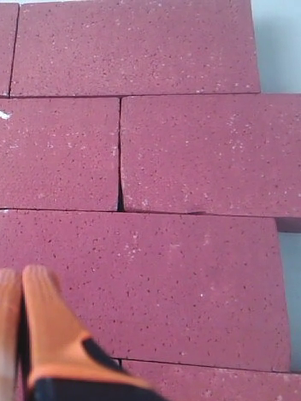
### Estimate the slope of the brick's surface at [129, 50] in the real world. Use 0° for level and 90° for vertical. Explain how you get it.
Normal (right, down, forward): (0.12, -0.31, -0.94)
Up: (0.12, -0.31, -0.94)
Result: 0°.

